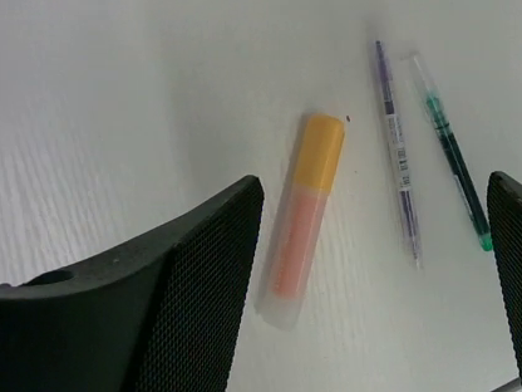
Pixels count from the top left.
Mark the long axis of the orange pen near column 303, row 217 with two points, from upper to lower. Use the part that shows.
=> column 328, row 115 and column 276, row 327
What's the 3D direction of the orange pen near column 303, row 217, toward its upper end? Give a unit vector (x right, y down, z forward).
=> x=0.23, y=-0.97, z=-0.10
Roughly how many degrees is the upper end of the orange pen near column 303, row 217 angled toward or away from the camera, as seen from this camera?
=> 8 deg toward the camera.
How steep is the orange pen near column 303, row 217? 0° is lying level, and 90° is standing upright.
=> 1 deg.
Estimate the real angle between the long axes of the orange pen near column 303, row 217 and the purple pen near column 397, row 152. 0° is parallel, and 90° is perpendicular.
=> 26 deg.
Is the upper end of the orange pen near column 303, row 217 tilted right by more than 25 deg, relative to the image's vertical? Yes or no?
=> No.
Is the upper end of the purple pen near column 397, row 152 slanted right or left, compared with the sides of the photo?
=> Left.
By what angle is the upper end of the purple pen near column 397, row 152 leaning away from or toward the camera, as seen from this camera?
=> 9 deg toward the camera.
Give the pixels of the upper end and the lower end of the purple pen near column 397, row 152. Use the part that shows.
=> column 377, row 40 and column 417, row 267
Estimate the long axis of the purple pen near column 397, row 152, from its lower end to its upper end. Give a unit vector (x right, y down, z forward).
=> x=-0.21, y=-0.96, z=-0.18
